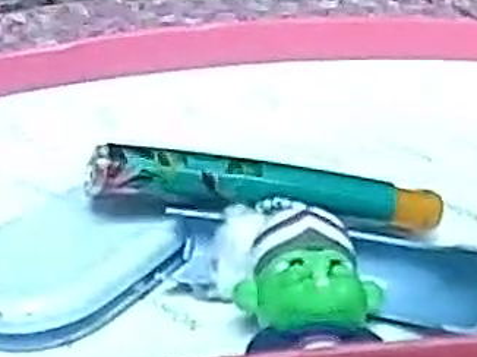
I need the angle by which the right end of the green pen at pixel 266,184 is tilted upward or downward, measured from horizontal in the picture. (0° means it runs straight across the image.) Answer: 7 deg downward.
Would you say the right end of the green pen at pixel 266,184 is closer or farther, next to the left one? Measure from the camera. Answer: Farther.
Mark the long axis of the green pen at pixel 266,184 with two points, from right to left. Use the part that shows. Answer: 442,213 and 88,168
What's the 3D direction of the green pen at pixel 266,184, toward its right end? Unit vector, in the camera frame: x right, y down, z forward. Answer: (0.96, 0.13, 0.25)
